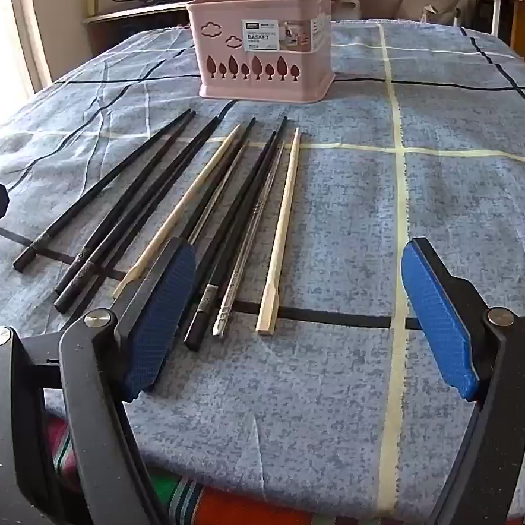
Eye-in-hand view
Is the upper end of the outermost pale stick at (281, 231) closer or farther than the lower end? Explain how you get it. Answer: Ends: upper (299, 128); lower (264, 334)
Axis, lower to upper (right, down, forward): x=0.16, y=-0.76, z=0.63
Result: Farther
